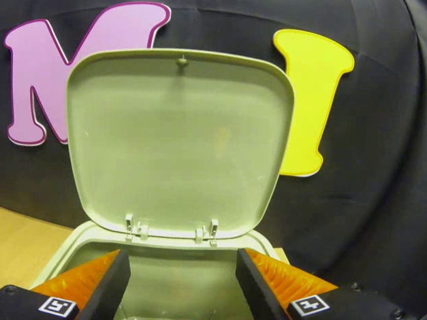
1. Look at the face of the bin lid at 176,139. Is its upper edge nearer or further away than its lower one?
nearer
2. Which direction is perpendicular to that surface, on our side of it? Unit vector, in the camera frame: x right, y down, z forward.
[0.12, 0.36, -0.93]
